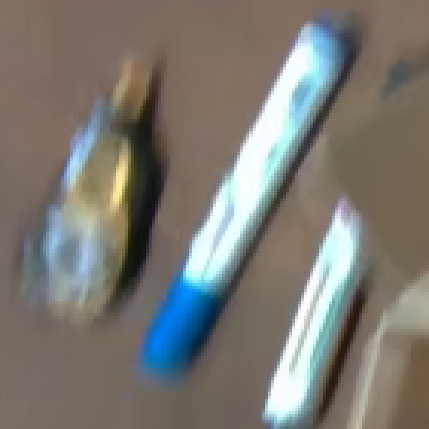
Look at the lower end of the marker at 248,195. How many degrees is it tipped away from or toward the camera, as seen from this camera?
away from the camera by 6°
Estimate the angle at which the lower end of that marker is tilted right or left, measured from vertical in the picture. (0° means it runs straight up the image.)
left by 27°
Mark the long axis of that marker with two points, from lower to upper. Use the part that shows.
156,375 and 338,17
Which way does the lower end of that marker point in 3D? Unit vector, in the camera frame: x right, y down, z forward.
[-0.43, 0.89, 0.13]
